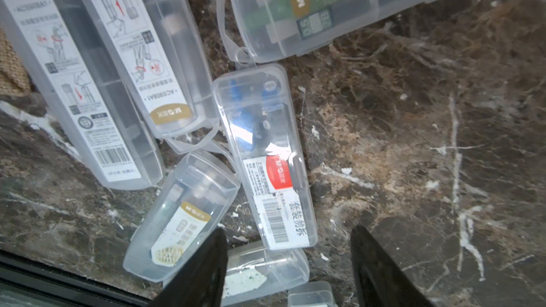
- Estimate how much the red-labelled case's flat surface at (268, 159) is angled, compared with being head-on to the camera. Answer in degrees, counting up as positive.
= -33
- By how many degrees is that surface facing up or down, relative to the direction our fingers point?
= 4° up.
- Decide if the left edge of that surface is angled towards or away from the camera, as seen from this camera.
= Away from the camera.
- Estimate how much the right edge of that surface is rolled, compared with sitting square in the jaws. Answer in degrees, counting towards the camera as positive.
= 2
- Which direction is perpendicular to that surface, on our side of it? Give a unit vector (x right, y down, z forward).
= x=-0.11, y=0.51, z=-0.85
